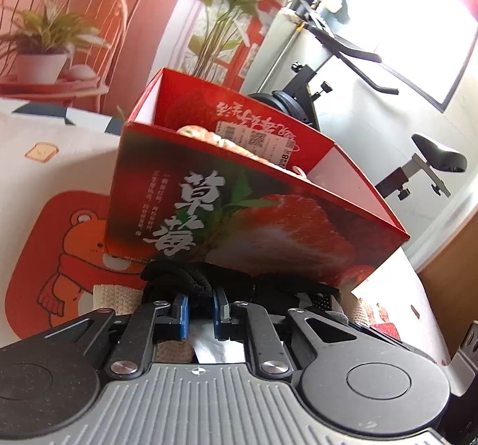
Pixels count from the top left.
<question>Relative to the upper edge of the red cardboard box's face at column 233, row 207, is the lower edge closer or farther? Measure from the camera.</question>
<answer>farther</answer>
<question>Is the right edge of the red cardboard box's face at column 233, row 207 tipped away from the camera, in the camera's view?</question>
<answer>yep</answer>
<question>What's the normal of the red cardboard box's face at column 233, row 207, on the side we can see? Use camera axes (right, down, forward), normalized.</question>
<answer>(0.13, 0.67, -0.73)</answer>
